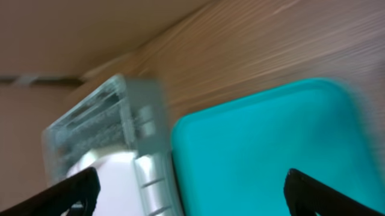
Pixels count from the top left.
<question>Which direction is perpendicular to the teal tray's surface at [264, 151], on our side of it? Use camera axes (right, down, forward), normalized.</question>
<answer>x=-0.60, y=0.03, z=-0.80</answer>
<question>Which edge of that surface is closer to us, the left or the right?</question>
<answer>the right edge</answer>
